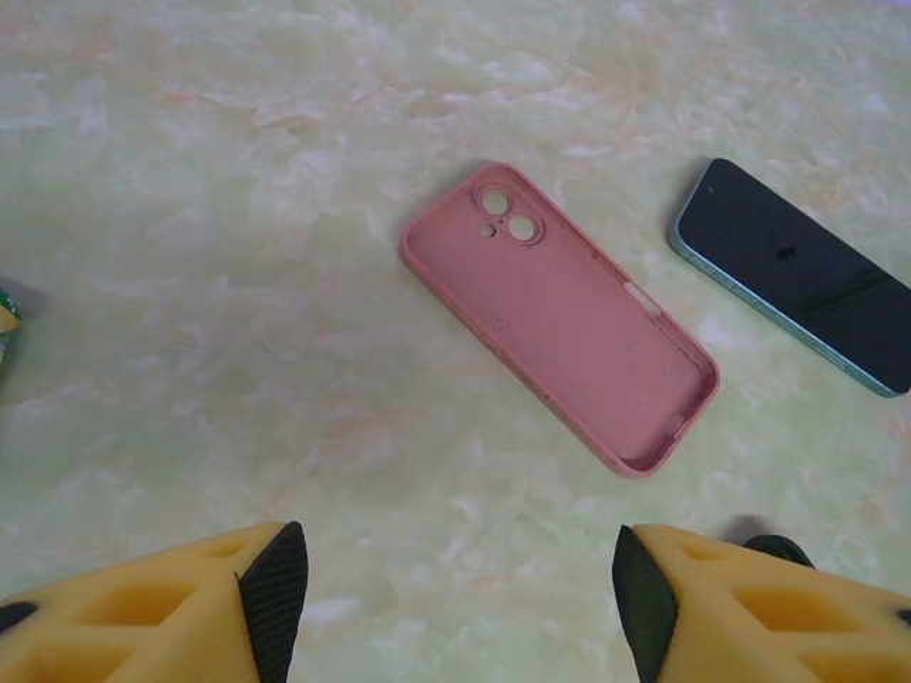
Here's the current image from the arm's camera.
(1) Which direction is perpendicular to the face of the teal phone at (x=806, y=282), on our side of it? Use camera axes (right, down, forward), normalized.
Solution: (0.23, -0.34, -0.91)
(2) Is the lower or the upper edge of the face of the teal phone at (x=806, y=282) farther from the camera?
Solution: upper
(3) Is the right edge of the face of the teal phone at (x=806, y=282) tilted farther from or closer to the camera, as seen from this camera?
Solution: farther
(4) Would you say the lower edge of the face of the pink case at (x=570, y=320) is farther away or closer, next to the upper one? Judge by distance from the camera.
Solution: closer
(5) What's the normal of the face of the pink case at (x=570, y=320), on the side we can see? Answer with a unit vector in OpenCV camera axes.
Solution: (0.22, -0.36, -0.91)
